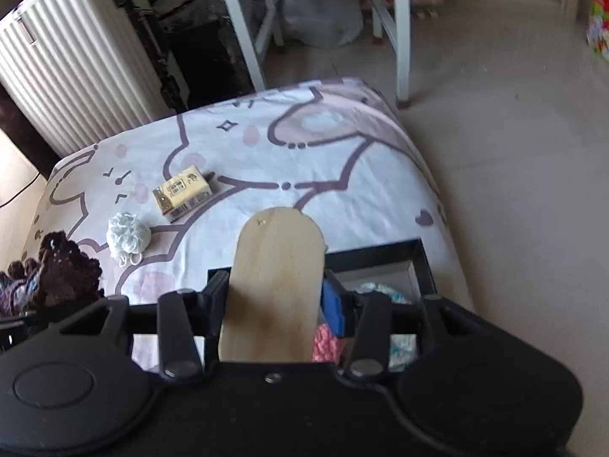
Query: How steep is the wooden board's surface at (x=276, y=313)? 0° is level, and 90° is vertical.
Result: 14°
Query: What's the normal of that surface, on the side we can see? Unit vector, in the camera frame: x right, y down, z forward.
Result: [-0.02, -0.33, -0.94]
